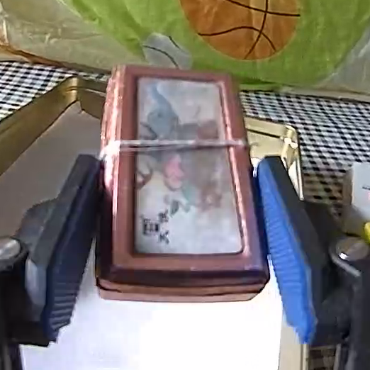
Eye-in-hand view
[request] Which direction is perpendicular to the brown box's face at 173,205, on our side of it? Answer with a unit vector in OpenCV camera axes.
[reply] x=0.12, y=-0.46, z=-0.88
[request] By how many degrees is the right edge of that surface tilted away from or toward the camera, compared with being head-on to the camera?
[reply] 6° away
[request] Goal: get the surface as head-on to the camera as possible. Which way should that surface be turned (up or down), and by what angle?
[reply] turn it 25° down
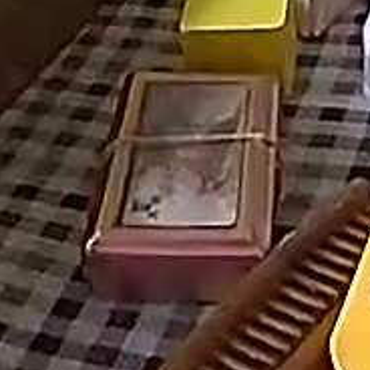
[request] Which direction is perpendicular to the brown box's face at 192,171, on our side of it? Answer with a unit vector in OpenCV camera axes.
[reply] x=-0.07, y=-0.77, z=-0.64
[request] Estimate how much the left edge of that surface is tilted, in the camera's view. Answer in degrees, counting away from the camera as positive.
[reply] 6
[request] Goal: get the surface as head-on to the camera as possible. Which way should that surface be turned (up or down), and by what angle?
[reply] turn it 51° down
